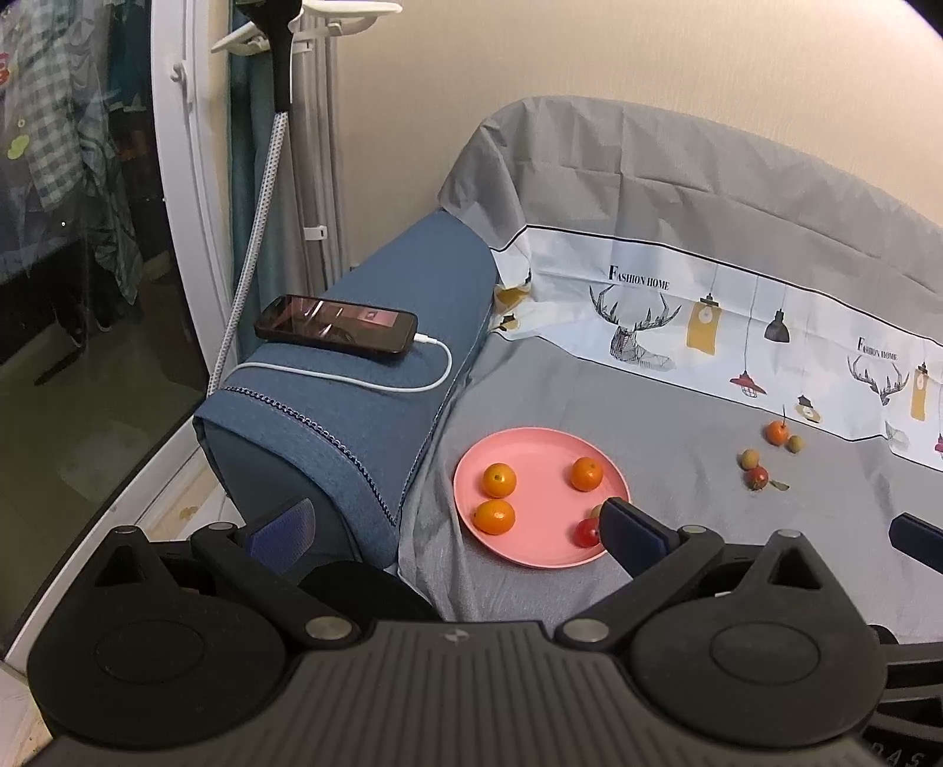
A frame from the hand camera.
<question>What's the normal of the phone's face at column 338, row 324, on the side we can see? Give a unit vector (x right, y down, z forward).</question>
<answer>[0.16, -0.75, -0.64]</answer>
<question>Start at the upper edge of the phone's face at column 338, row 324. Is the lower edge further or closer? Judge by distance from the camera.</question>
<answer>Closer</answer>
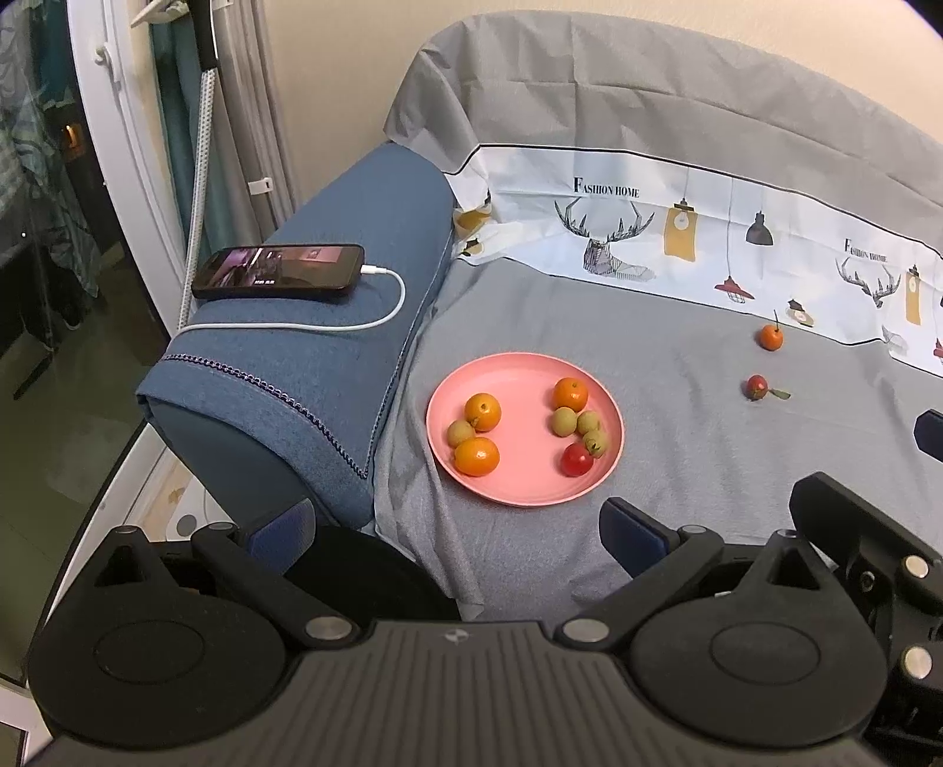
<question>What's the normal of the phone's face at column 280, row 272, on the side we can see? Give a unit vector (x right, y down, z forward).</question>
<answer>[0.10, -0.66, -0.75]</answer>
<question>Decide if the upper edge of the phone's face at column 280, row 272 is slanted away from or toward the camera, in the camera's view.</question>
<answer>Away</answer>
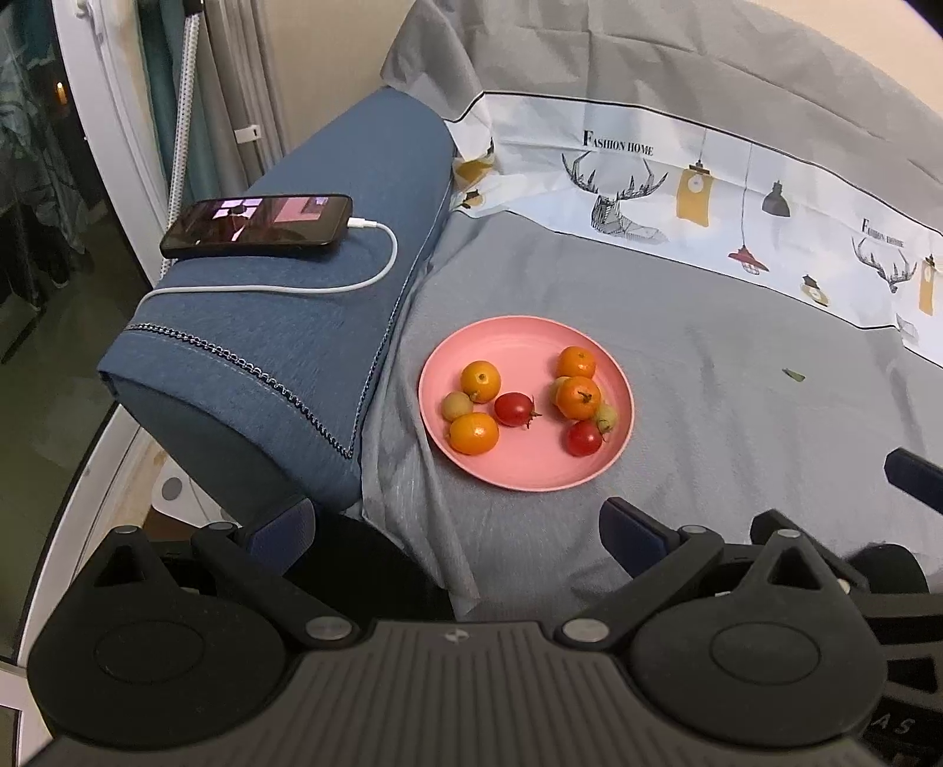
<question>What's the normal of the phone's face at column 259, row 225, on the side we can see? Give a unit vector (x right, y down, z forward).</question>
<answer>[0.13, -0.57, -0.81]</answer>
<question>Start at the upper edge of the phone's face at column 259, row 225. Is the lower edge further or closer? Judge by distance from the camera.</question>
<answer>Closer</answer>
